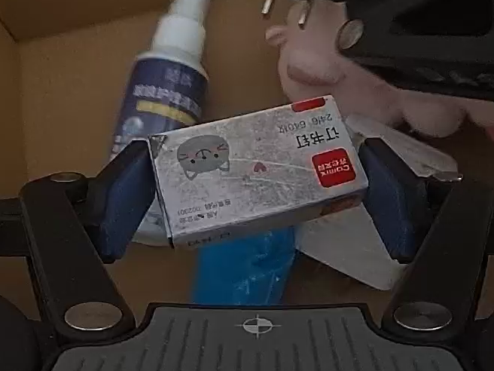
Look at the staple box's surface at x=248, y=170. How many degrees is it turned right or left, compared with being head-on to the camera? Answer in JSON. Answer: {"direction": "right", "degrees": 2}
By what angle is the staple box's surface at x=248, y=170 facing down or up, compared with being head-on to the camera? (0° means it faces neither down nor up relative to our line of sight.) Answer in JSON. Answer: {"direction": "up", "degrees": 25}
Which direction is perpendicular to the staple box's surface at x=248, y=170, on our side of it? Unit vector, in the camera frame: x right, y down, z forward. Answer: [0.02, -0.40, -0.92]
